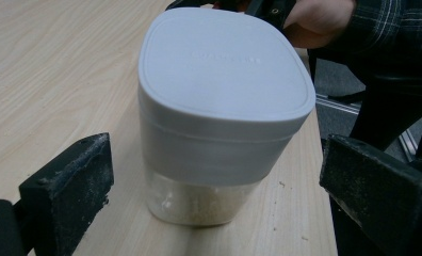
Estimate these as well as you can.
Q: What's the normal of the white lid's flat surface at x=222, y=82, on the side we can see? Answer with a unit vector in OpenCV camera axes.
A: (0.16, -0.63, -0.76)
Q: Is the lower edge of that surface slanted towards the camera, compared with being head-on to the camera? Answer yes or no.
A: yes
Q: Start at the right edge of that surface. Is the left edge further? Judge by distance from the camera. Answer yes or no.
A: no
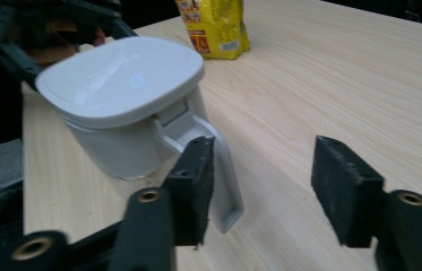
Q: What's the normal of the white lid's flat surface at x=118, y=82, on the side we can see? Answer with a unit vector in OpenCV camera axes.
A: (-0.14, -0.71, -0.69)
